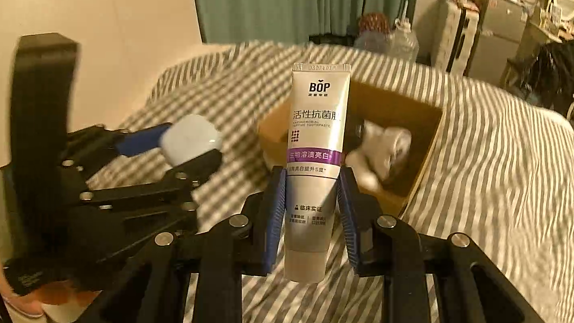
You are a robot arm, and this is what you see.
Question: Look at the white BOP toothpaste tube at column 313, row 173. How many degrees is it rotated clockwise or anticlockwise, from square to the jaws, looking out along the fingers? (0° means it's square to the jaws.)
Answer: 6 degrees clockwise

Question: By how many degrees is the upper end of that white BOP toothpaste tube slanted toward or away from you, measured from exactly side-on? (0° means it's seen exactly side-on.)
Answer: 7 degrees toward me

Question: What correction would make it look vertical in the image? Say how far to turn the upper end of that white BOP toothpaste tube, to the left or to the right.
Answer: Turn it 5 degrees to the left

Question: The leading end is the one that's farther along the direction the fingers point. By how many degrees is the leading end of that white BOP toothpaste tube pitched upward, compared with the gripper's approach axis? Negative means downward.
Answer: 67

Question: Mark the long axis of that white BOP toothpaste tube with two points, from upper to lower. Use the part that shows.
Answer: column 323, row 61 and column 302, row 283

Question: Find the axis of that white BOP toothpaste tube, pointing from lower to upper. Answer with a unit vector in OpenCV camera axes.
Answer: [0.10, -0.99, -0.06]

